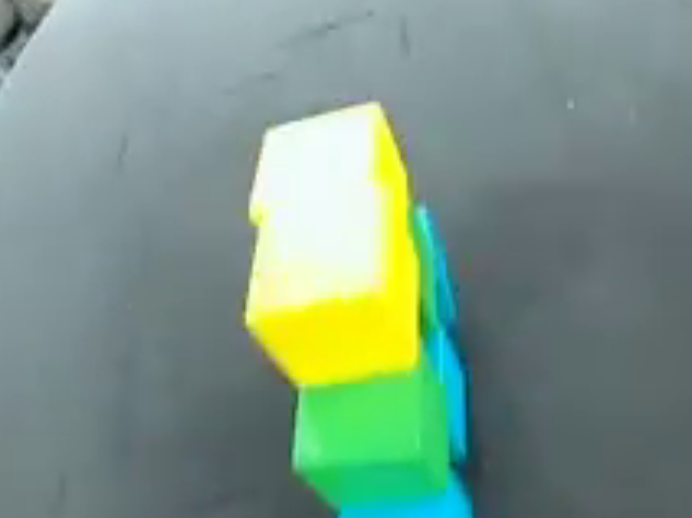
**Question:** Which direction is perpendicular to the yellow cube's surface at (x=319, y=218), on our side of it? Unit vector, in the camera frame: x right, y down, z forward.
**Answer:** [-0.31, -0.61, -0.73]

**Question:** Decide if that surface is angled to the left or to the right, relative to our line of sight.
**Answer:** To the left

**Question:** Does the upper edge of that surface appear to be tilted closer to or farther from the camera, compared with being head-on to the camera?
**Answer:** Farther from the camera

